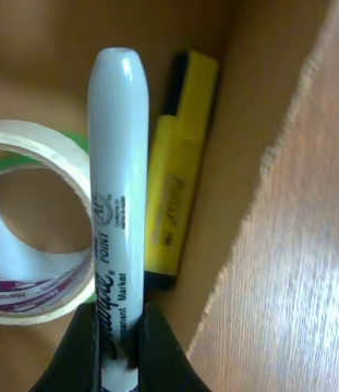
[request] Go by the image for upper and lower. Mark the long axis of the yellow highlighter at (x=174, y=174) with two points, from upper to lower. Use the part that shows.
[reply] (x=196, y=52) and (x=153, y=290)
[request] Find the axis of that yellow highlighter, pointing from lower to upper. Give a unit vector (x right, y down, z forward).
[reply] x=0.18, y=-0.98, z=0.00
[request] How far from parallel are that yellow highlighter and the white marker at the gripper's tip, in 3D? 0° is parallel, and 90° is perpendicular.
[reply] 19°.
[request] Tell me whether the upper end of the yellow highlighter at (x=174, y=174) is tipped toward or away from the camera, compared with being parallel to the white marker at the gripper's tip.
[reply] Away.
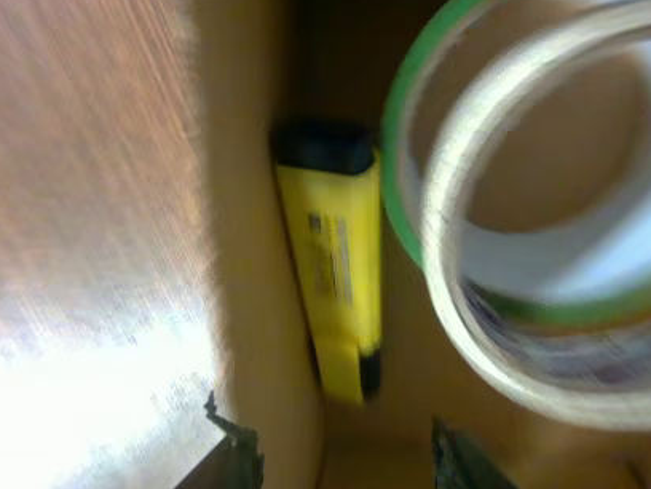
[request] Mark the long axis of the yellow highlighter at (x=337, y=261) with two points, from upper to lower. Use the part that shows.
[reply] (x=319, y=118) and (x=356, y=404)
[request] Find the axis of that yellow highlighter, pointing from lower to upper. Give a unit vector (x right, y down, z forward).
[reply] x=-0.12, y=-0.85, z=-0.52
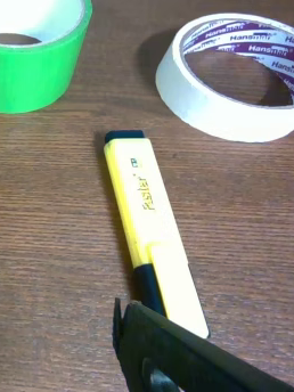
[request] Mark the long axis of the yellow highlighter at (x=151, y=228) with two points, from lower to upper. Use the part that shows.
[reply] (x=183, y=339) and (x=121, y=128)
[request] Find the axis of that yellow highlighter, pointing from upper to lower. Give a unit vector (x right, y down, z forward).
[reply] x=0.23, y=0.87, z=-0.45
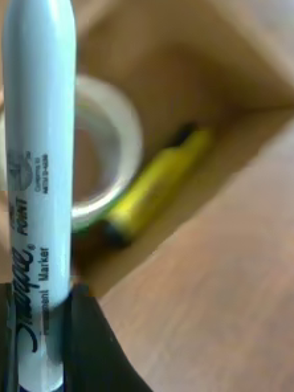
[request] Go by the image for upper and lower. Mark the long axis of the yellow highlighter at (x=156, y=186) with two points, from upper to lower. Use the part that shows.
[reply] (x=203, y=128) and (x=109, y=242)
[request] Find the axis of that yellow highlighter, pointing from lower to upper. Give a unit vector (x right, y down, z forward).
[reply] x=0.57, y=-0.70, z=0.42
